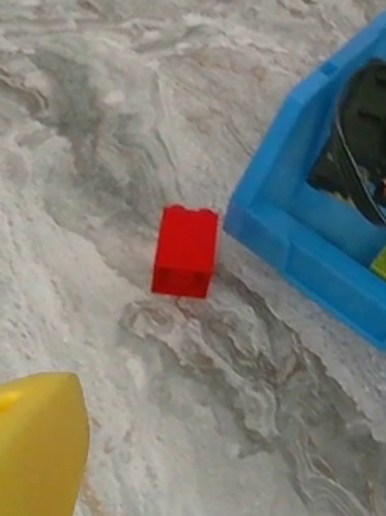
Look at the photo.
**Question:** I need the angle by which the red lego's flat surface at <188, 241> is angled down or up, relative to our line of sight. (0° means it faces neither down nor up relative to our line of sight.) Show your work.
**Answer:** Normal (right, down, forward): (0.09, -0.50, -0.86)
Result: 32 degrees up

